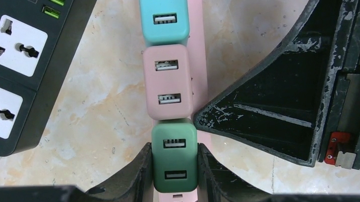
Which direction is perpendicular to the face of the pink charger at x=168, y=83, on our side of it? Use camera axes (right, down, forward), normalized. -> (0.05, 0.00, -1.00)
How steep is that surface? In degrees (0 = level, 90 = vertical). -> 0°
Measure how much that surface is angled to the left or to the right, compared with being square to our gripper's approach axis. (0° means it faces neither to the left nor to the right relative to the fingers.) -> to the right by 3°
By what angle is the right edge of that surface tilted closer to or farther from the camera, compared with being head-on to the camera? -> 0°
